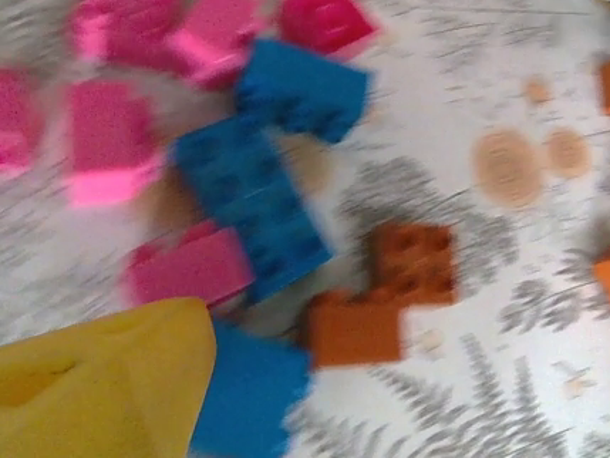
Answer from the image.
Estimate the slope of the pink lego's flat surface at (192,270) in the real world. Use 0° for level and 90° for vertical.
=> 1 degree
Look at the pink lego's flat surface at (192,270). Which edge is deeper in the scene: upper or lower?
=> The upper edge
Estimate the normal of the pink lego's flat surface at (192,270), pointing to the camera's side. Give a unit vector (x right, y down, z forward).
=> x=0.24, y=-0.22, z=-0.94
